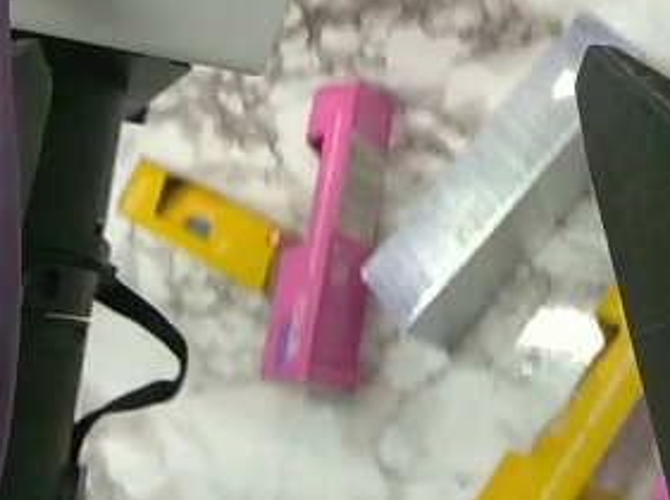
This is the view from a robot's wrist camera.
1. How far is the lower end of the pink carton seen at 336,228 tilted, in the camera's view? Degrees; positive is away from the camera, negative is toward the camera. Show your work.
Ends: lower 303,386; upper 366,82
Axis, upper to lower (right, down, forward): x=-0.20, y=0.96, z=-0.21
Result: -13
